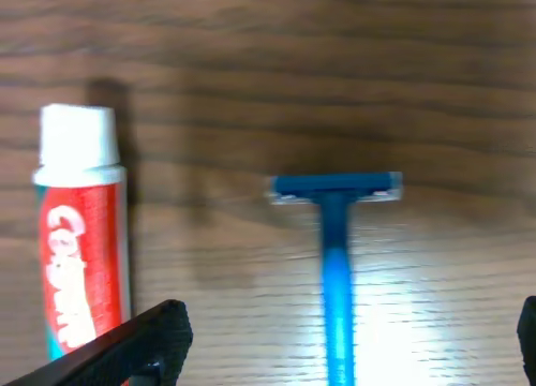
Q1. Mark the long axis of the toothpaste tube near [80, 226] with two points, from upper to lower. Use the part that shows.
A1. [71, 105] and [90, 349]

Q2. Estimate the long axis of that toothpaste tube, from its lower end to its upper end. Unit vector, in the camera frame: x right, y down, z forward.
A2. x=0.01, y=-0.99, z=-0.16

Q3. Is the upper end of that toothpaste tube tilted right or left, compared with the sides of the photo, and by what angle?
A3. left by 4°

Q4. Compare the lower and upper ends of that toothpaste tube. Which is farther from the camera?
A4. lower

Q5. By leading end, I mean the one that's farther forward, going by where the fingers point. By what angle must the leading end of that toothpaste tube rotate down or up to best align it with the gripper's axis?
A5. turn it down by 73°

